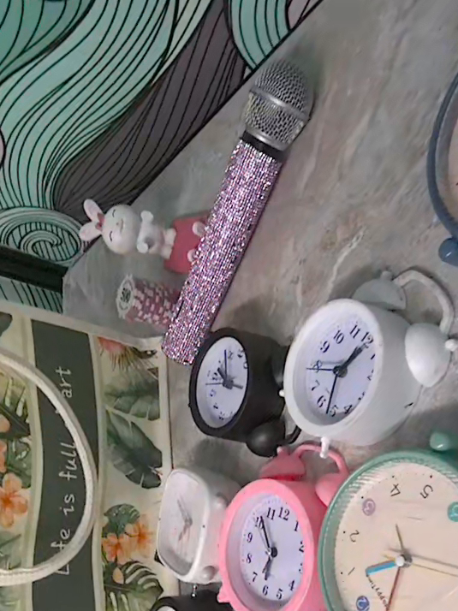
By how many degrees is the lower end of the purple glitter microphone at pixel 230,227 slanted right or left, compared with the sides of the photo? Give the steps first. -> Ends: lower 176,360; upper 295,67
Result: Left by 22 degrees.
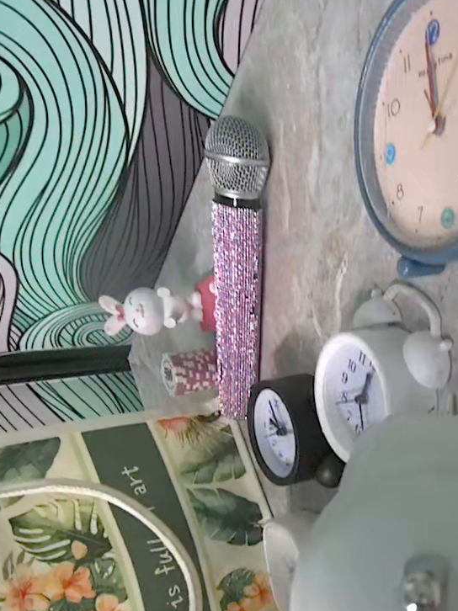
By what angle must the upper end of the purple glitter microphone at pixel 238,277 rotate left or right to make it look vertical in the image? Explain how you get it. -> Ends: upper 238,117; lower 237,417
Result: 0 degrees.
